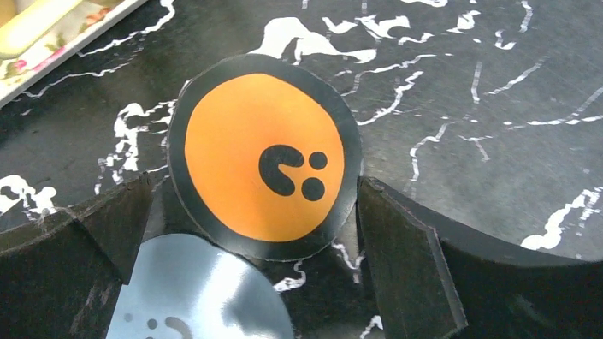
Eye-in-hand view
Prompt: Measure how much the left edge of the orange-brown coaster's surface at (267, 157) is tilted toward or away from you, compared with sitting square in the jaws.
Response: 8° away.

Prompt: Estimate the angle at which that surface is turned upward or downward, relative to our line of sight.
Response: 4° up.

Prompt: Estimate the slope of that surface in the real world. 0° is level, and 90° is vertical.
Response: 1°.

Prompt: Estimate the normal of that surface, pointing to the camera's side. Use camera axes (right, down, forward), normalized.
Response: x=-0.05, y=-0.04, z=-1.00

